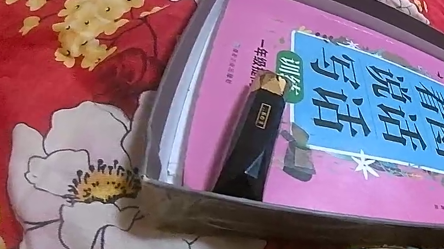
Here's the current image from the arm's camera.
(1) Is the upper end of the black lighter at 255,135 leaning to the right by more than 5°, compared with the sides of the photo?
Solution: yes
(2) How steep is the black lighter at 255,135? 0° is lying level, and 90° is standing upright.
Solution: 2°
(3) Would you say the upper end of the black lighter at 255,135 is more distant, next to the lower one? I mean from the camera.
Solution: yes
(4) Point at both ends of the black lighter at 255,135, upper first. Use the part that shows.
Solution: 274,73 and 239,198
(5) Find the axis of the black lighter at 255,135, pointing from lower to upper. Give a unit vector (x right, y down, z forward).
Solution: x=0.28, y=-0.76, z=0.59
